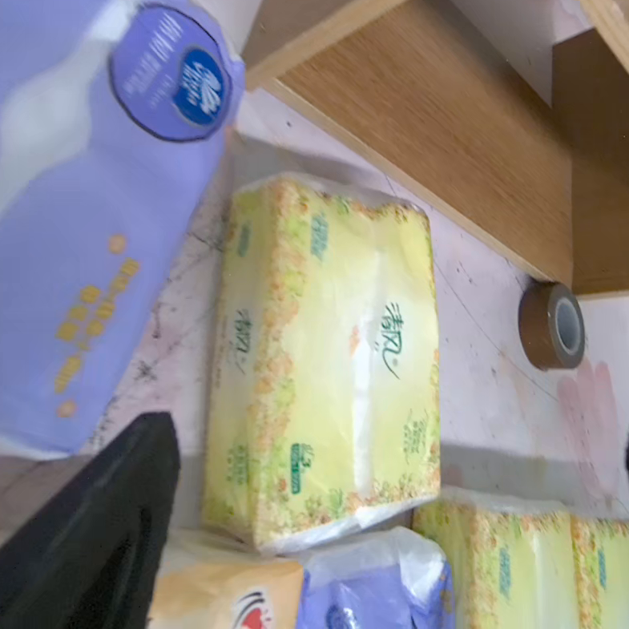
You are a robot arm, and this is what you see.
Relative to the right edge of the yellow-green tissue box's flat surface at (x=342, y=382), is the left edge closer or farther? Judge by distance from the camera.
Closer.
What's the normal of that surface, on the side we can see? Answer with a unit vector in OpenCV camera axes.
x=0.57, y=0.01, z=-0.82
